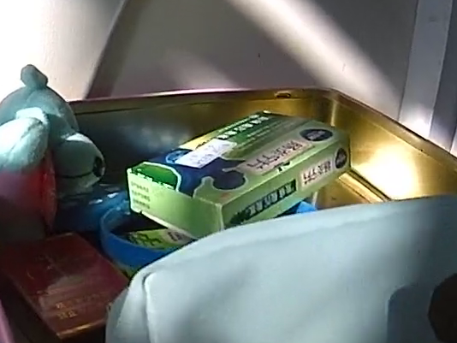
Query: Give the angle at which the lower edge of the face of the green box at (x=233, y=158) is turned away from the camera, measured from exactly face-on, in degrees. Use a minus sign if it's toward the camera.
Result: -66
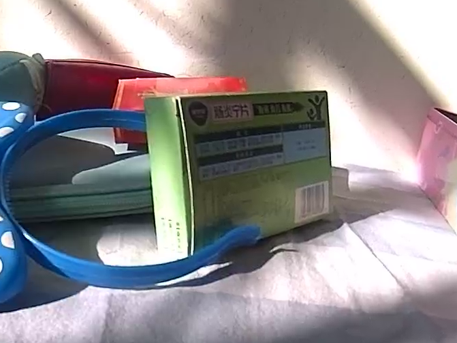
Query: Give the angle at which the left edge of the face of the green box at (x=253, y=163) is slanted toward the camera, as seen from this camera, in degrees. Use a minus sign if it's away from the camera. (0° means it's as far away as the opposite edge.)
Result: 49
